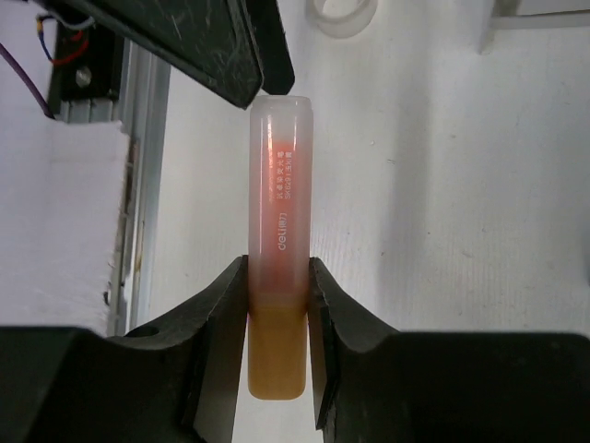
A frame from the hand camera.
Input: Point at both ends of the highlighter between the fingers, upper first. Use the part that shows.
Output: (283, 96) and (277, 399)
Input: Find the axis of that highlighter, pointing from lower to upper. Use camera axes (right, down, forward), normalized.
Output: x=0.02, y=-1.00, z=-0.05
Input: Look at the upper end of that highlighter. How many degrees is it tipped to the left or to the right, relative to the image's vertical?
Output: 1° right
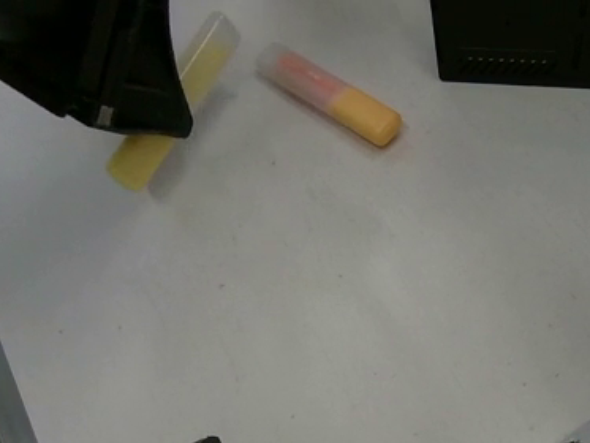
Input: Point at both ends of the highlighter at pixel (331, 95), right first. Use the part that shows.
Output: (397, 134) and (259, 54)
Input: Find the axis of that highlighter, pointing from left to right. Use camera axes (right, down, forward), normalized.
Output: x=0.65, y=0.45, z=-0.61
